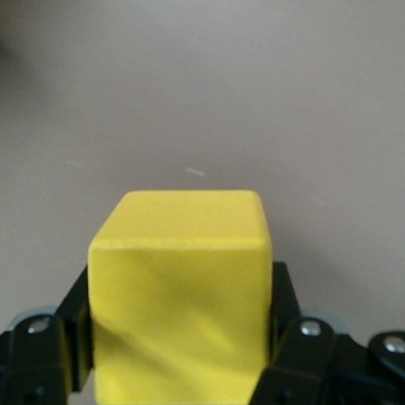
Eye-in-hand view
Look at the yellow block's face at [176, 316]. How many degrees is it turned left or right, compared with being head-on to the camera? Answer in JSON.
{"direction": "left", "degrees": 8}

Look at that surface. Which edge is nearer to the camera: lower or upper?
upper

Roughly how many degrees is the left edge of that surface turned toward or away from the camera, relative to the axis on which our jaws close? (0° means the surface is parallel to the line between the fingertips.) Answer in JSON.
{"direction": "away", "degrees": 3}

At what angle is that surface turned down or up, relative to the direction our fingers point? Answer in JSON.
{"direction": "down", "degrees": 3}

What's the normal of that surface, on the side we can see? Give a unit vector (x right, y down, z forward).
(-0.08, 0.33, -0.94)

